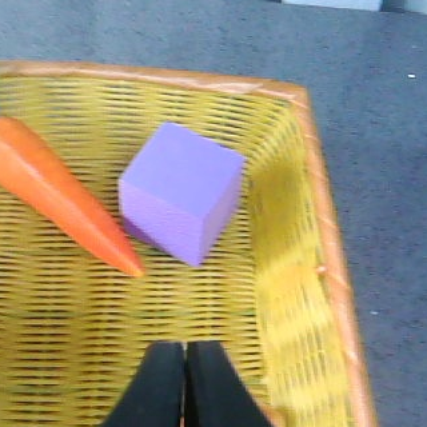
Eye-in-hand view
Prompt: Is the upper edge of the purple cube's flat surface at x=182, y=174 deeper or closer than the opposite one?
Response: deeper

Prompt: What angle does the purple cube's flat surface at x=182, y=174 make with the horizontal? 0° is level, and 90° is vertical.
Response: 3 deg

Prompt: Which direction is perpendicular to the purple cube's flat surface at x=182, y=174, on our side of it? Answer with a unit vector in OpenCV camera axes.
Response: (0.11, -0.57, -0.82)

